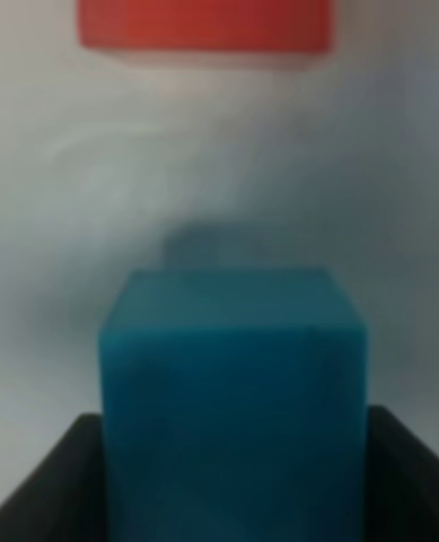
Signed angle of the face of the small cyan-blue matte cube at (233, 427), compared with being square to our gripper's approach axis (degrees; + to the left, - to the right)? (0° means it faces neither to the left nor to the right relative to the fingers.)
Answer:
1
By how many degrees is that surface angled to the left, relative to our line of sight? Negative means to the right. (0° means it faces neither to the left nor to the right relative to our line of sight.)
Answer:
-3
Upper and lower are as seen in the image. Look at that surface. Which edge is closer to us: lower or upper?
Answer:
the upper edge
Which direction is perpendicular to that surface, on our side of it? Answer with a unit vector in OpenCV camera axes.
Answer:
(0.02, 0.17, -0.99)
